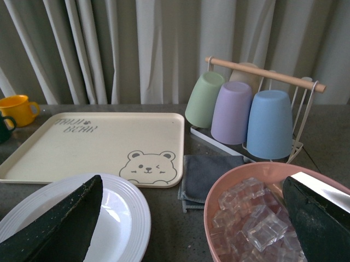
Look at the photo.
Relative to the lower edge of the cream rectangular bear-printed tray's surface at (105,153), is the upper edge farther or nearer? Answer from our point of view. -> farther
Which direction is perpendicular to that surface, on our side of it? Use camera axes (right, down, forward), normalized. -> (-0.03, -0.84, -0.55)
